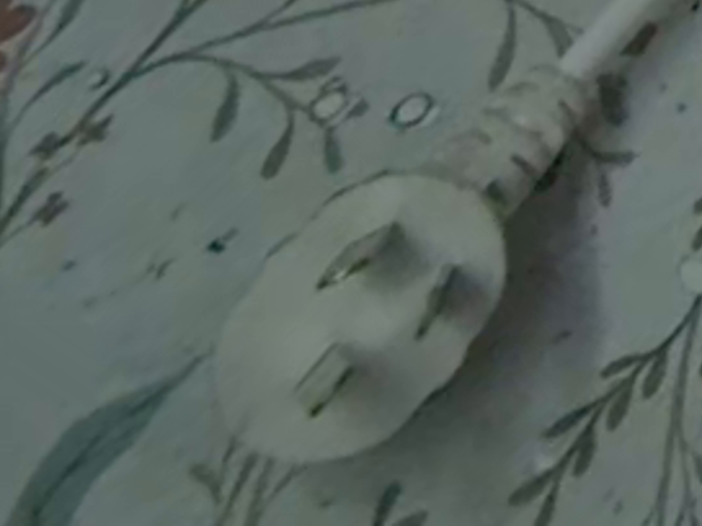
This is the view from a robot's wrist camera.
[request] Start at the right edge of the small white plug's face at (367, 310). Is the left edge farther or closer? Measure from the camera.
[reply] Farther.
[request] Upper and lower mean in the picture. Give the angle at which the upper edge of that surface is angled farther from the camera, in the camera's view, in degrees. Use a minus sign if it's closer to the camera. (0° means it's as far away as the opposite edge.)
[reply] 23
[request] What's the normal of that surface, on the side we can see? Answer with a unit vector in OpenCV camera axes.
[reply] x=-0.13, y=-0.41, z=-0.90
